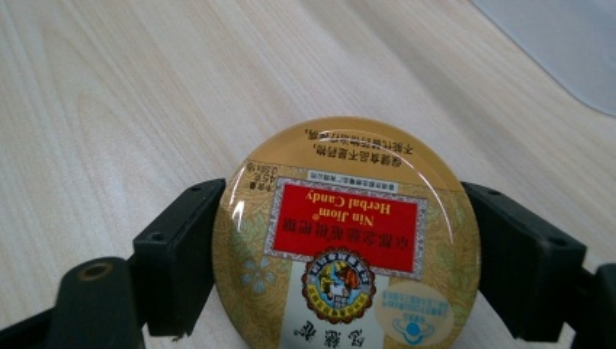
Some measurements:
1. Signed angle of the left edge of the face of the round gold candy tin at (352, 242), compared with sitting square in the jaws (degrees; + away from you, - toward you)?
3
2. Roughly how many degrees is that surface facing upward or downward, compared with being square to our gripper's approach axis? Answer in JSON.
{"direction": "up", "degrees": 31}
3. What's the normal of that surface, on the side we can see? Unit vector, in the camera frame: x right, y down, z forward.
x=-0.04, y=-0.22, z=-0.98
